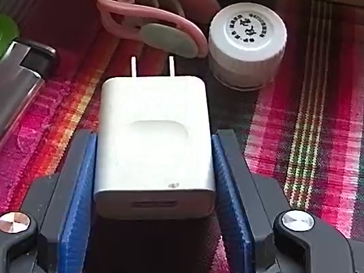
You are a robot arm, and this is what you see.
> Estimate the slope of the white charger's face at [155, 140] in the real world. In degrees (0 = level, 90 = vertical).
8°
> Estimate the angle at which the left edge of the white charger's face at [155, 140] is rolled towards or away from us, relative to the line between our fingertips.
away by 2°
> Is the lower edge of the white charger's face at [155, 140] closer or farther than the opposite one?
closer
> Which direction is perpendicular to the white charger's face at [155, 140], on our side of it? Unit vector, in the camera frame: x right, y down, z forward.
[0.03, -0.55, -0.84]
